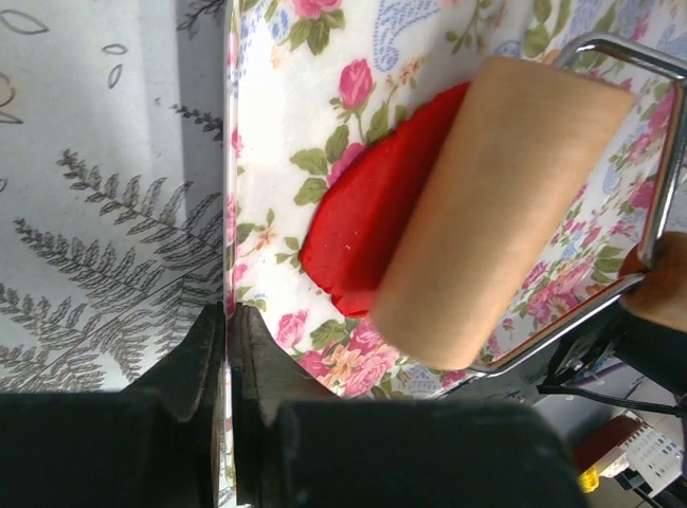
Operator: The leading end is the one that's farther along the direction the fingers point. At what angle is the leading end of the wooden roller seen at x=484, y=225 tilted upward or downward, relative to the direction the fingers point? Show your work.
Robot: Ends: upper x=562, y=69; lower x=416, y=359
Axis, lower to upper (right, down, forward): [0.31, -0.87, -0.38]
Fingers: [-0.14, -0.76, 0.64]
Result: 67 degrees upward
